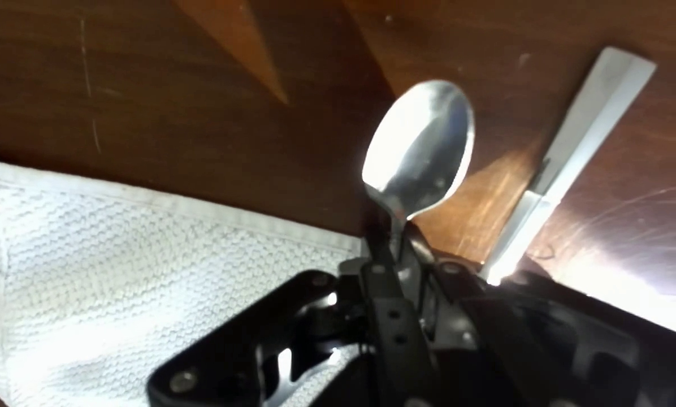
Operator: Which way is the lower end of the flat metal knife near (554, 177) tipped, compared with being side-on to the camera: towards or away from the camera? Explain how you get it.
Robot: Ends: lower (488, 282); upper (632, 52)
Axis, upper to lower (right, down, forward): [-0.24, 0.81, 0.53]
Result: away from the camera
